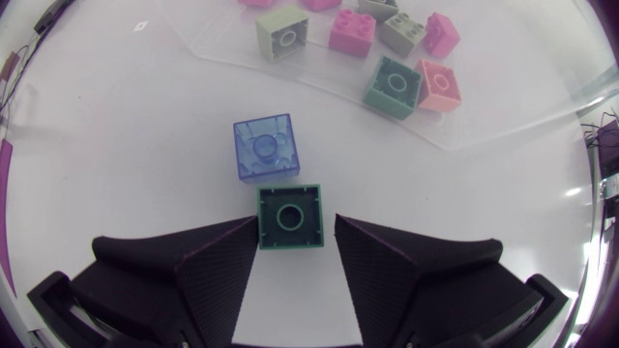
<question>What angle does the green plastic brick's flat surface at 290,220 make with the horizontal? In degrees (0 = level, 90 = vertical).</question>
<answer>2°</answer>
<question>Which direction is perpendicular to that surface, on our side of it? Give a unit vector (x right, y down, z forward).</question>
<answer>[0.07, -0.15, -0.99]</answer>
